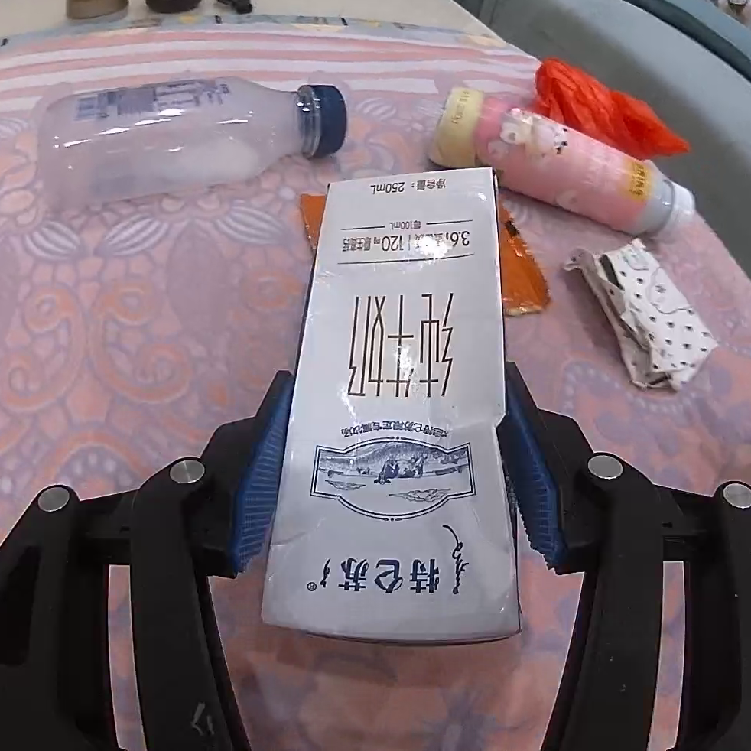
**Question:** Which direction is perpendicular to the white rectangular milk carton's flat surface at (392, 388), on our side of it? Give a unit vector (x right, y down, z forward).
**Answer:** [-0.23, -0.39, -0.89]

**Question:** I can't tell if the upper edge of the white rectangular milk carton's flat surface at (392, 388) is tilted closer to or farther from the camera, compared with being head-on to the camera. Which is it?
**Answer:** Farther.

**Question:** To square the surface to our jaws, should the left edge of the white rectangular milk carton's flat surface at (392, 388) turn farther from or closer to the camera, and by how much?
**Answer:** Turn it 12 deg closer to the camera.

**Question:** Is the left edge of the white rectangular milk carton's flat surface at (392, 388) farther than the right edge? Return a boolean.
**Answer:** True

